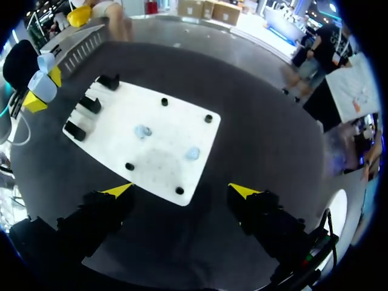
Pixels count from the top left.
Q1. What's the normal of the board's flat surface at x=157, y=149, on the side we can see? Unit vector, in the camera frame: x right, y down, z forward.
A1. x=0.12, y=-0.28, z=-0.95

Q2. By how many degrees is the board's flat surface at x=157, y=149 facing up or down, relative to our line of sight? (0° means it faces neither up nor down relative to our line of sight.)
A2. 15° up

